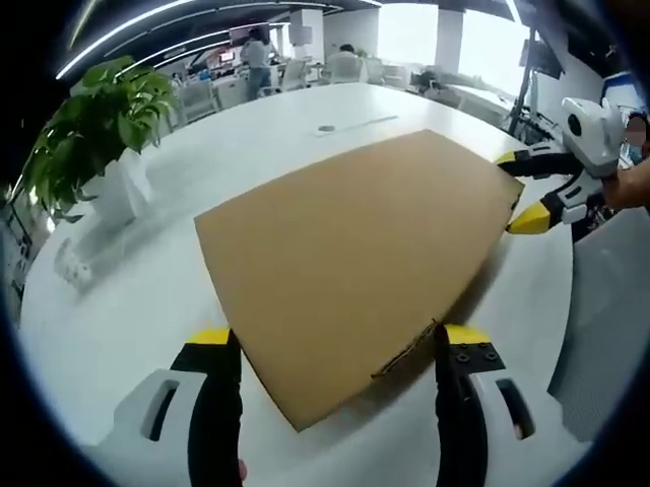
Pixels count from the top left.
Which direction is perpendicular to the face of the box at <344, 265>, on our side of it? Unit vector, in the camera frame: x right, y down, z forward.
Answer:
[-0.04, -0.62, -0.78]
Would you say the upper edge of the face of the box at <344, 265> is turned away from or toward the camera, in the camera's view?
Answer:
Away.
